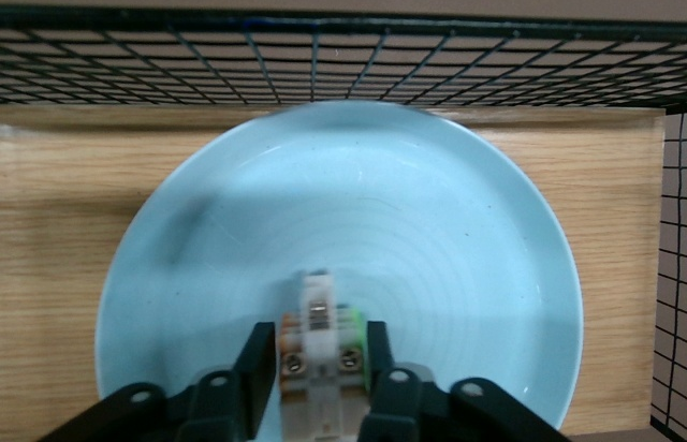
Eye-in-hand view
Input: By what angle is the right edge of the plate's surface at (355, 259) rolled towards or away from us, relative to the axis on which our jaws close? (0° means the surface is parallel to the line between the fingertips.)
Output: 5 degrees away
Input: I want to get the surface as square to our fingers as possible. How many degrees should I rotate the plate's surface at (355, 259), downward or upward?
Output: 0 degrees
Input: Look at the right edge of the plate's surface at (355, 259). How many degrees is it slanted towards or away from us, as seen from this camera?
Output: 7 degrees away
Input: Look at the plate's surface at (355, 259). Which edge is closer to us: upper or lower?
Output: upper
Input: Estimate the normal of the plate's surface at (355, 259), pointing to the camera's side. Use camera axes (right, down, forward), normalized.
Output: x=0.08, y=0.16, z=-0.98
